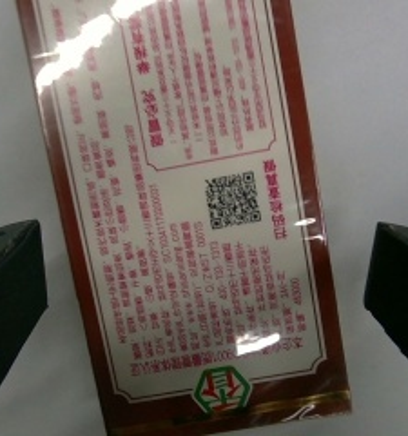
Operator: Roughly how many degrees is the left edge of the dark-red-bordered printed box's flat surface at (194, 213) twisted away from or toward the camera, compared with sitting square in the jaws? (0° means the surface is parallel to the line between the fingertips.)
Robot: 1 deg away
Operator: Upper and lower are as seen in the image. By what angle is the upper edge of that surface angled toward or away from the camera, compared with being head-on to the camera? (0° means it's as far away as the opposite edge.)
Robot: 3 deg toward
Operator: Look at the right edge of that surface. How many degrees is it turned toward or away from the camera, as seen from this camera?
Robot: 2 deg away
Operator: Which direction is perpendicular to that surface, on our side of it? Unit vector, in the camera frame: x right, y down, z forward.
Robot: (0.07, 0.07, -1.00)
